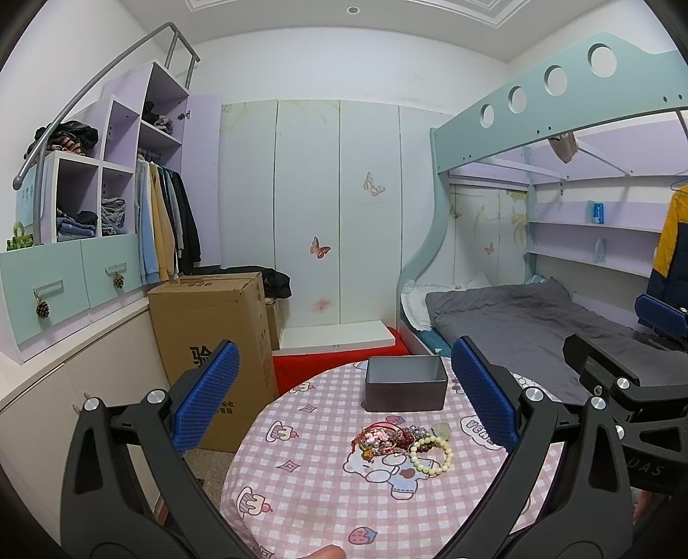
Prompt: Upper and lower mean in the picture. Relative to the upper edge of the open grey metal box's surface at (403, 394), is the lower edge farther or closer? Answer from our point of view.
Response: Farther.

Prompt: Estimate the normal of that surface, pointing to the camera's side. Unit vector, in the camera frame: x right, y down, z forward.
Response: [-0.15, 0.21, -0.97]

